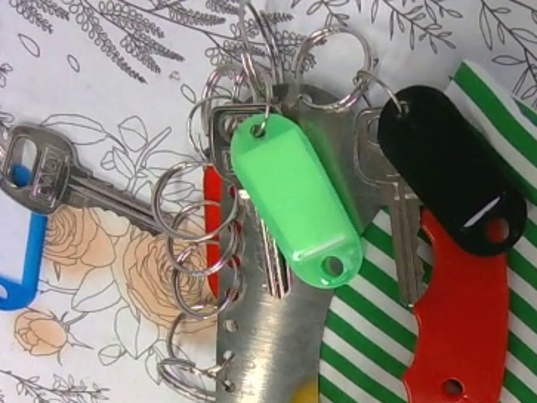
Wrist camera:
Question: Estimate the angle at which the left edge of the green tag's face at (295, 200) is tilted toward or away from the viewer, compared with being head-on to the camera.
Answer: 16° away from the viewer

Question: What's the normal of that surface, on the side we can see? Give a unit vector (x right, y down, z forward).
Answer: (-0.31, 0.19, -0.93)

